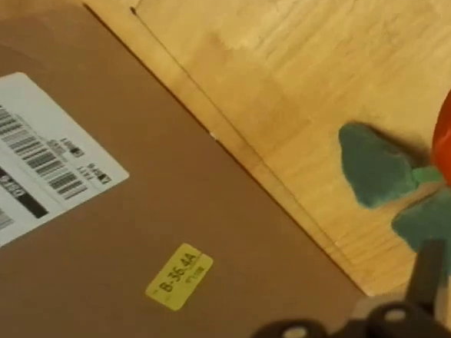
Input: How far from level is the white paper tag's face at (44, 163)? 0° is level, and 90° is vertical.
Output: 89°
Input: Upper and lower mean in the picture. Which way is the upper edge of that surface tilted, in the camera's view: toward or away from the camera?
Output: away
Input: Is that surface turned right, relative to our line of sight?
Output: yes
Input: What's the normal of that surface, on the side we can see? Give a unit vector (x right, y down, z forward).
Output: (0.37, -0.51, -0.78)
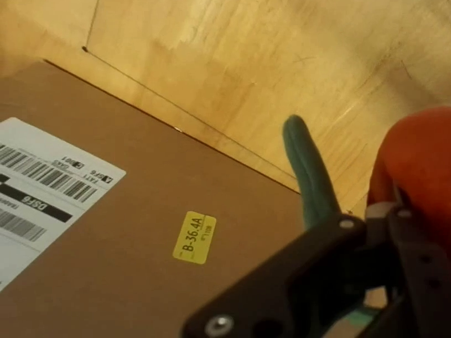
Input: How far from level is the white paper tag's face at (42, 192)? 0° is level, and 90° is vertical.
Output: 89°
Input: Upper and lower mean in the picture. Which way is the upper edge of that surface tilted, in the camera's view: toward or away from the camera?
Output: away
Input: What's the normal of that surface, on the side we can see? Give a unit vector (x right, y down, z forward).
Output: (0.27, -0.67, -0.69)
